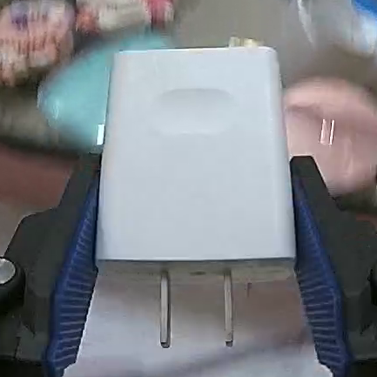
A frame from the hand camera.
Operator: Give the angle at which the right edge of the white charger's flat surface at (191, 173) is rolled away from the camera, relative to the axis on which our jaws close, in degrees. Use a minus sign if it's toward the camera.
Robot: -4
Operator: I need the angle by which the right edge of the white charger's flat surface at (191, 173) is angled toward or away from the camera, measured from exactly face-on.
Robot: Toward the camera by 4 deg.
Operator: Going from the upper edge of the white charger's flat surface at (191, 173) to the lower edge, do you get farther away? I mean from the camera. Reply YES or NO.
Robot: NO
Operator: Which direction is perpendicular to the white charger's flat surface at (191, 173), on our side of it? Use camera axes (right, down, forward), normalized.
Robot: [-0.07, -0.35, -0.93]
